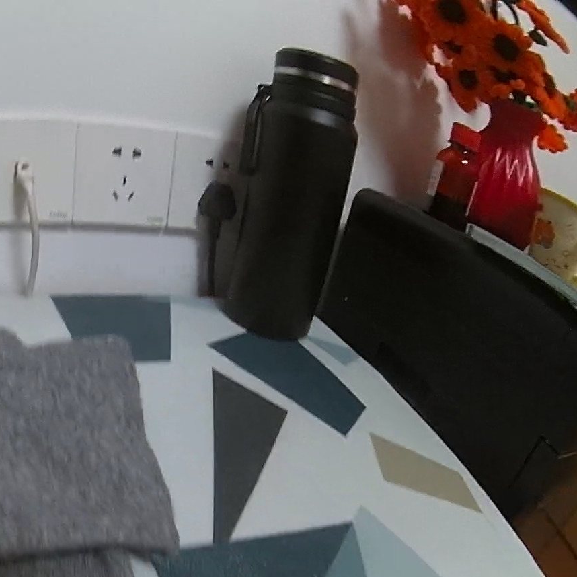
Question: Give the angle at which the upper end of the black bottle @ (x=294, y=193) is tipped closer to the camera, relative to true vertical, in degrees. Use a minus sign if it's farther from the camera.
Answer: 0

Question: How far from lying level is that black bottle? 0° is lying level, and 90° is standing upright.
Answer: 89°

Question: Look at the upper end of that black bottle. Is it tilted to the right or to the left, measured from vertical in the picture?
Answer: right

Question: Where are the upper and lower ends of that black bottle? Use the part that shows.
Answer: (x=316, y=53) and (x=260, y=334)

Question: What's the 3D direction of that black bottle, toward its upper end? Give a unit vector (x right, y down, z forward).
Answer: [0.28, -0.92, -0.28]

